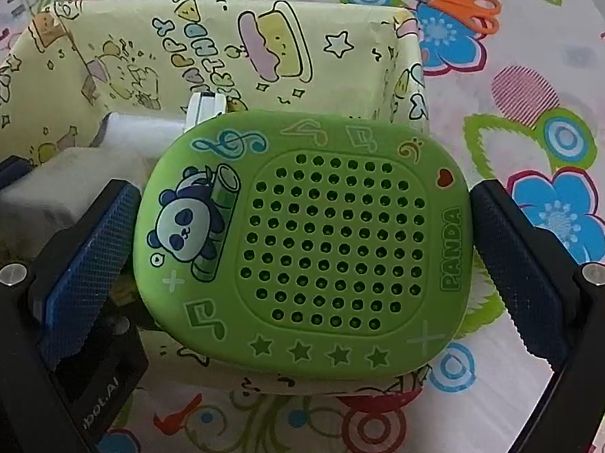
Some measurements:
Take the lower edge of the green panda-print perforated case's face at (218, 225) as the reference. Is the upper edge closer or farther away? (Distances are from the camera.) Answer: farther away
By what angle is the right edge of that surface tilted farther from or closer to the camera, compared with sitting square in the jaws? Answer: 0°
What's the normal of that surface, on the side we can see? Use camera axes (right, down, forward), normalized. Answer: [0.00, -0.23, -0.97]
